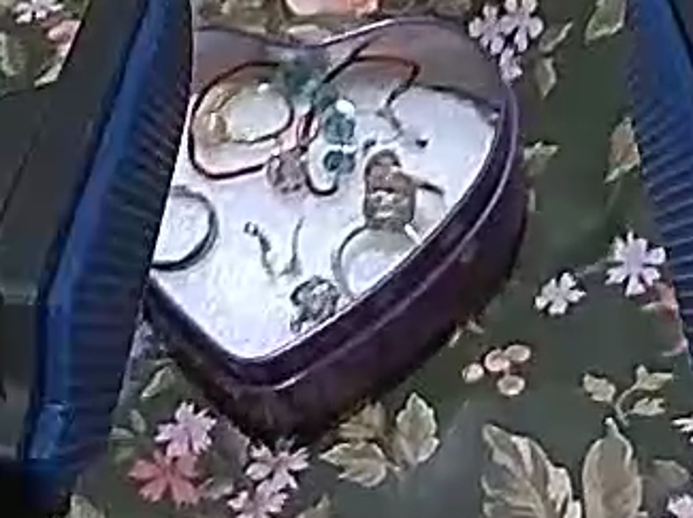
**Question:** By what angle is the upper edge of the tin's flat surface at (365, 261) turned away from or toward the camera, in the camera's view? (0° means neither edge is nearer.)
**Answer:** 39 degrees away.

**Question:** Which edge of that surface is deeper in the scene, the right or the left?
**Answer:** Left.

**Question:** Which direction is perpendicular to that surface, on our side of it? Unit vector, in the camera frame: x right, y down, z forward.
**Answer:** (-0.22, -0.61, -0.76)

